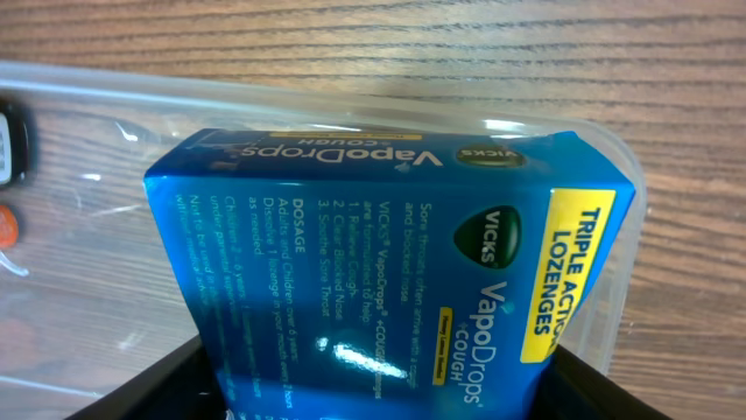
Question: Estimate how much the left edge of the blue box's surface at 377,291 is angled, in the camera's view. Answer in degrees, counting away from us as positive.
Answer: 5

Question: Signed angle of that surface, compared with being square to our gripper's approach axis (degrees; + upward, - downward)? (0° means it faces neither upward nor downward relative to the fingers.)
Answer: 0

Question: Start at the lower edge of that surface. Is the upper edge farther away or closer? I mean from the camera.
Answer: Closer.

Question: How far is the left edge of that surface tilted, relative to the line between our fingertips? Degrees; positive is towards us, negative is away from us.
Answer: -4

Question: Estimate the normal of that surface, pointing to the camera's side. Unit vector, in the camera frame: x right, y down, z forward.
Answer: x=-0.07, y=0.42, z=-0.90

